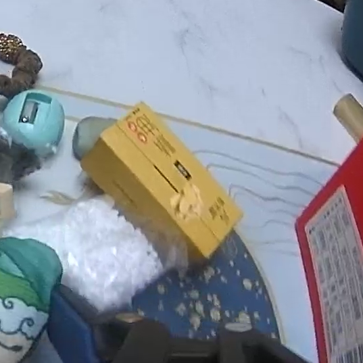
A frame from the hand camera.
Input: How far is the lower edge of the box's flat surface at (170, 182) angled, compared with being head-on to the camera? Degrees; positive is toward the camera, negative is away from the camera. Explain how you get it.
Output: Normal (right, down, forward): [0.43, -0.36, -0.83]
Result: 23
